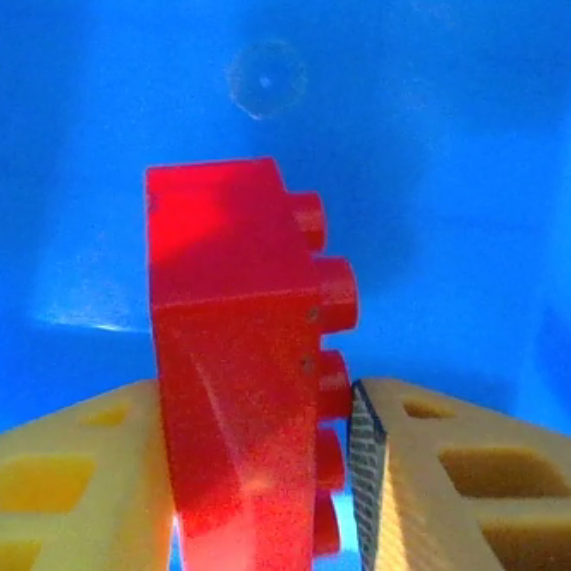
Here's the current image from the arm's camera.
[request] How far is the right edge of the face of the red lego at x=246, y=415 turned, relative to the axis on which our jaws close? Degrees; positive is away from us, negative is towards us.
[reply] 9
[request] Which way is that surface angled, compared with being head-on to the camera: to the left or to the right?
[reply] Right
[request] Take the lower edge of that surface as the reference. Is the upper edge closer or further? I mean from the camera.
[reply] Closer
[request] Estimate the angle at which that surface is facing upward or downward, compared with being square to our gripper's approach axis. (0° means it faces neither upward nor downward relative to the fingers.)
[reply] 1 degree down
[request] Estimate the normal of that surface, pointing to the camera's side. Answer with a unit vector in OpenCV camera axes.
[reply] [0.20, 0.60, -0.78]
